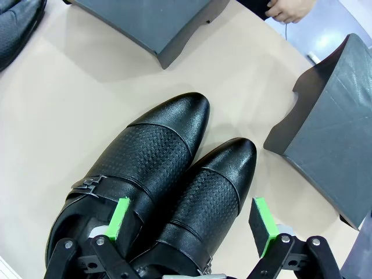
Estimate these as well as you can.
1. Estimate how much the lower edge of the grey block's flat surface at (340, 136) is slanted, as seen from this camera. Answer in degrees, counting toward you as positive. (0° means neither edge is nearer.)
0
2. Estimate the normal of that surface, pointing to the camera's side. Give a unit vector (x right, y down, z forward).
(-0.01, 0.01, -1.00)
